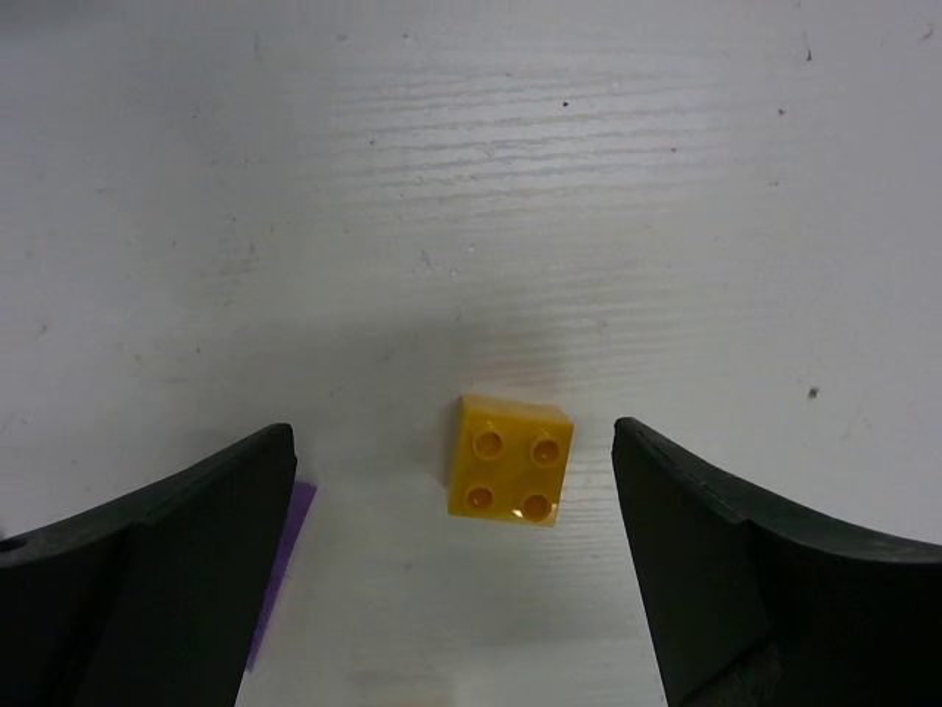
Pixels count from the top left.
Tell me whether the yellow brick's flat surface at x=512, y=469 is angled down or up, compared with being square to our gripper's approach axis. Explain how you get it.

Normal (right, down, forward): (0.09, 0.08, -0.99)
Fingers: (0.00, -0.76, 0.65)
Result: Up.

